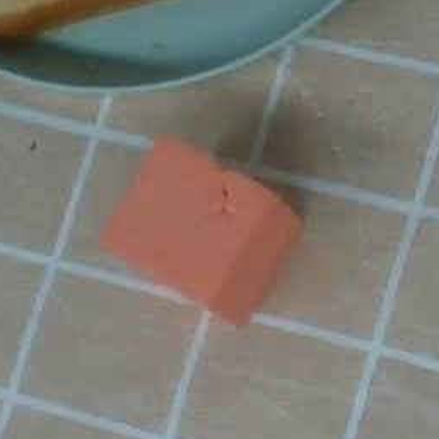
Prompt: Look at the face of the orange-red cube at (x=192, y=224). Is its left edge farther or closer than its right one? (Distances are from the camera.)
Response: Farther.

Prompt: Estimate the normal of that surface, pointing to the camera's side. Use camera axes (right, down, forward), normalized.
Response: (-0.30, -0.21, -0.93)

